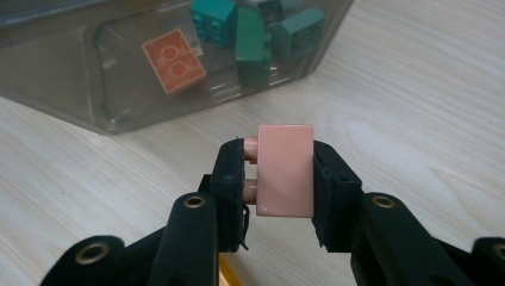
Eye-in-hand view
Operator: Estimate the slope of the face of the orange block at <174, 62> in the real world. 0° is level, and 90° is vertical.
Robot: 82°
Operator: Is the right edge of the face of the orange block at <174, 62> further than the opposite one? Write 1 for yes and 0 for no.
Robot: 1
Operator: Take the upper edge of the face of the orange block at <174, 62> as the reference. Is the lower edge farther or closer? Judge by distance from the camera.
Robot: farther
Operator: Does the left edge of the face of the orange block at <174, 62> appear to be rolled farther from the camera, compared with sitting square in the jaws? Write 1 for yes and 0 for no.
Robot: 0
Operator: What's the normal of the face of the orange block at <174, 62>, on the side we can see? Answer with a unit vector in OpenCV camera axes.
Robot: [0.34, 0.93, -0.17]
